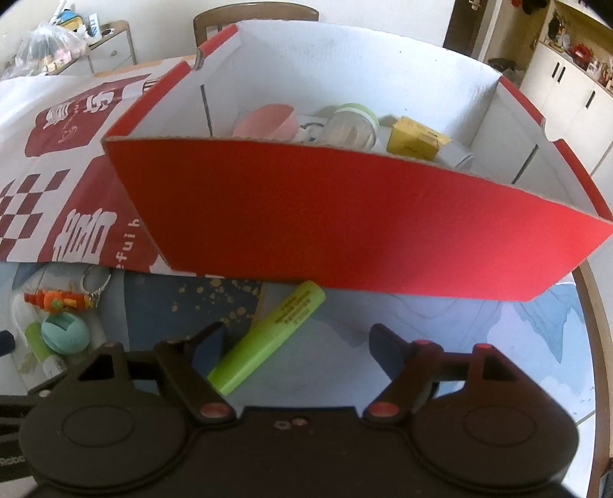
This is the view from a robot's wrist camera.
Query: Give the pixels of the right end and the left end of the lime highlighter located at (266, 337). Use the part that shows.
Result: (319, 286) and (213, 387)
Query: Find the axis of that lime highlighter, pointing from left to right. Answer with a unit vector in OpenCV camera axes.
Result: x=0.69, y=-0.62, z=0.38
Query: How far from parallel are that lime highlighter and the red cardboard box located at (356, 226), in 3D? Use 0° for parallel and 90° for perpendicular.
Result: 52 deg
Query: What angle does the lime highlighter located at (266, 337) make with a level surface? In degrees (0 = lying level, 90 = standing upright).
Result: 5 deg
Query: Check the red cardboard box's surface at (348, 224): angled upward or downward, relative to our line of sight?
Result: down
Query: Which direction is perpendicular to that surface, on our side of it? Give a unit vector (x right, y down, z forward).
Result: x=-0.09, y=0.86, z=-0.50
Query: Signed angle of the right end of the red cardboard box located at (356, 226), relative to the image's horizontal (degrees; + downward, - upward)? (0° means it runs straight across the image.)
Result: 9
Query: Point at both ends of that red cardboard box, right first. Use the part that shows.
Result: (606, 279) and (96, 199)
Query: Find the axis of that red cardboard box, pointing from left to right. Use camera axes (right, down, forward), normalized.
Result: x=0.99, y=0.13, z=0.05
